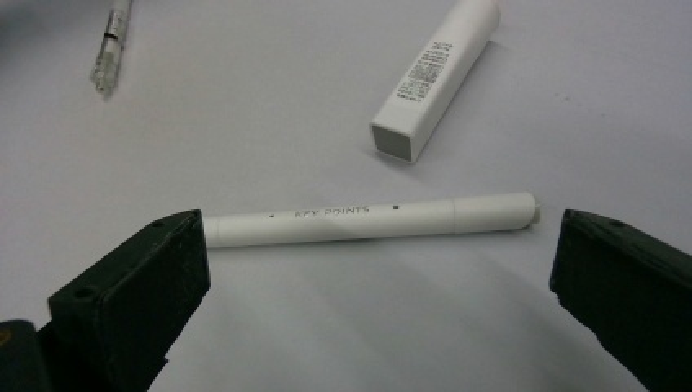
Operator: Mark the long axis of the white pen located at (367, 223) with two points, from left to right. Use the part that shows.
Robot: (203, 233) and (540, 212)
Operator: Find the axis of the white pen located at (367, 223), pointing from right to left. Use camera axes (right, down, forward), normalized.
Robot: x=-0.98, y=0.08, z=0.19
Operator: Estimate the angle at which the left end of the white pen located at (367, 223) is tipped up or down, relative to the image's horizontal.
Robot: down by 4°
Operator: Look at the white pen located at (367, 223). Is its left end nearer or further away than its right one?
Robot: further away
